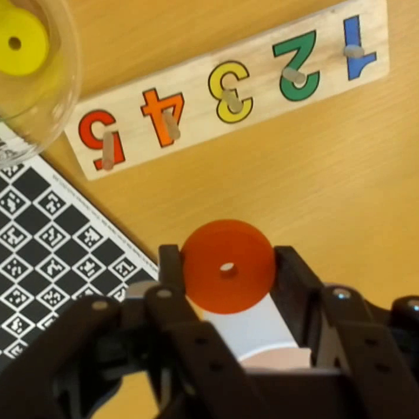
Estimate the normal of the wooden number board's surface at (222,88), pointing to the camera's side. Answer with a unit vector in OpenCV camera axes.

(0.22, 0.49, -0.84)

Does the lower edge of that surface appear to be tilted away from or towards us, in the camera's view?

Away

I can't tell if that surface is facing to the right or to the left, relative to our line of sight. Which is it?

Right

